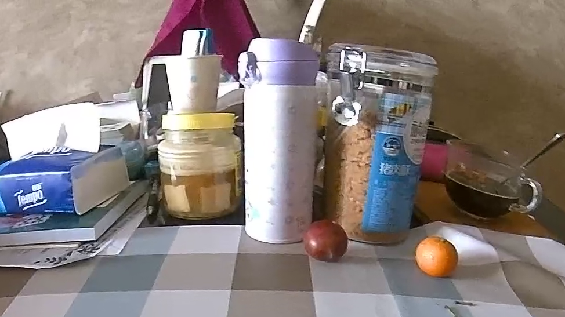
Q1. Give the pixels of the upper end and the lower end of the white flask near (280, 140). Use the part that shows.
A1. (281, 38) and (278, 244)

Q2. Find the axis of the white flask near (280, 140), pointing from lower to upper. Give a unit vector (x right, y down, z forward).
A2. [0.02, -0.97, -0.22]

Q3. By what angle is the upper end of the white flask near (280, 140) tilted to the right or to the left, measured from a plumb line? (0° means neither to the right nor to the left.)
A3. 0 degrees

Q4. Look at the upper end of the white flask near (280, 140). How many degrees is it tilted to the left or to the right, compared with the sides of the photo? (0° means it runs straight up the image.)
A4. 1 degree right

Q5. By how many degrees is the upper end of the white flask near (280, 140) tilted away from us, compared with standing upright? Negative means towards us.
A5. 2

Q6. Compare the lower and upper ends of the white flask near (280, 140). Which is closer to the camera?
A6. upper

